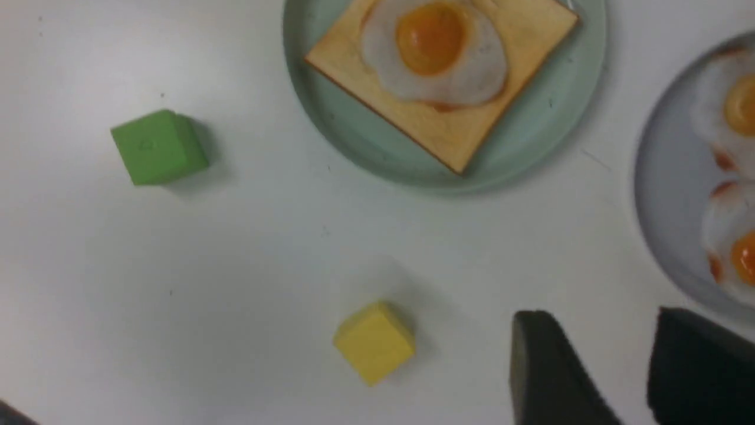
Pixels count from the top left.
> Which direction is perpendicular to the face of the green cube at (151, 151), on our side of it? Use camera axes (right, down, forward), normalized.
(-0.01, 0.03, -1.00)
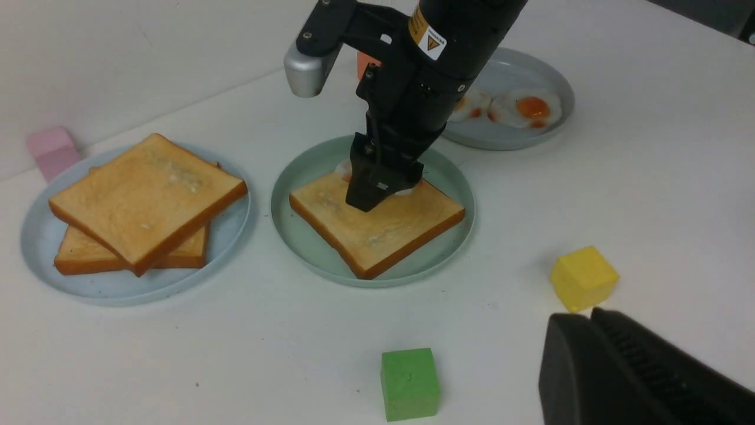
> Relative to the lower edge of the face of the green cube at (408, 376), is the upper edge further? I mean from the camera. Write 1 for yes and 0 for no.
1
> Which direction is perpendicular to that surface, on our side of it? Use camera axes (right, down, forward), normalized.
(0.02, -0.70, -0.71)
